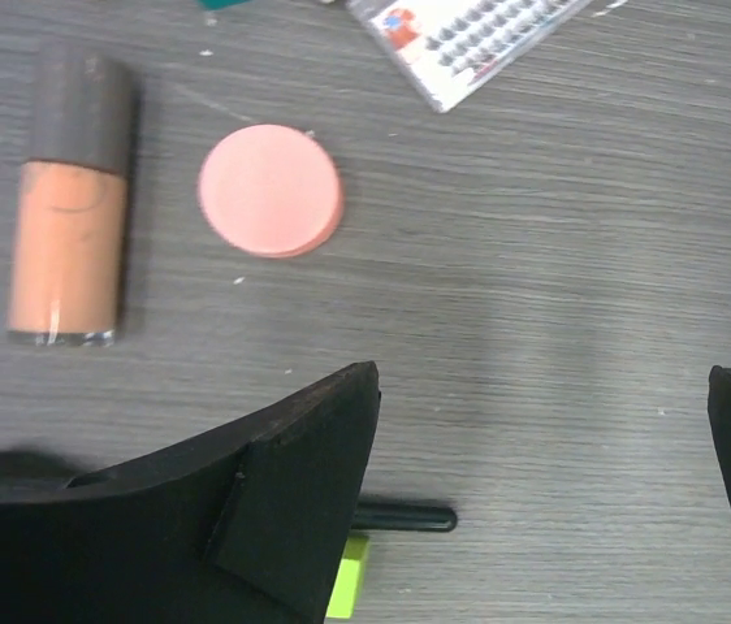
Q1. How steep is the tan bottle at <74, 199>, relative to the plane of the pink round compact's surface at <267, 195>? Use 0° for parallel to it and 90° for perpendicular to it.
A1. 2°

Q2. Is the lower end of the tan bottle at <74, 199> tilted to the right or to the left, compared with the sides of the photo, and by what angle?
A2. Left by 6°

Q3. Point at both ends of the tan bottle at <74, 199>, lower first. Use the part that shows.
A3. <59, 344> and <88, 49>

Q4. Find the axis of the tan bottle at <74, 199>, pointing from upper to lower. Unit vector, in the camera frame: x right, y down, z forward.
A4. [-0.08, 1.00, -0.02]

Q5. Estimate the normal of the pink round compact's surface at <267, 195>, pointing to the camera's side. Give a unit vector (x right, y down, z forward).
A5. [-0.16, 0.00, -0.99]

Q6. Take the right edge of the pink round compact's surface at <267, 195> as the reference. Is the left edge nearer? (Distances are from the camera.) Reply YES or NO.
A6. NO

